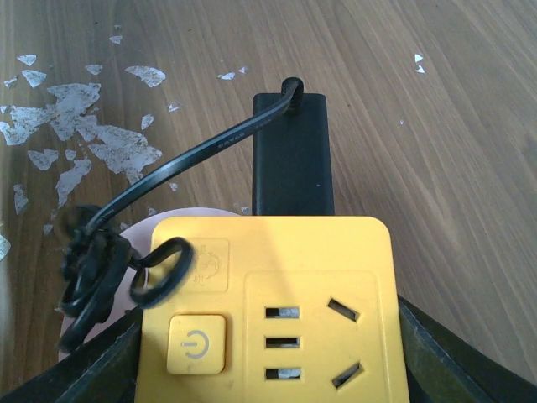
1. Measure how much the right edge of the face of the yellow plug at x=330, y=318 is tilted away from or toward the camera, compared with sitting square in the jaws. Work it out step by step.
Normal (right, down, forward): [0.02, -0.29, -0.96]
Line between the fingertips: [1.00, -0.01, -0.01]
Result: Away by 2°.
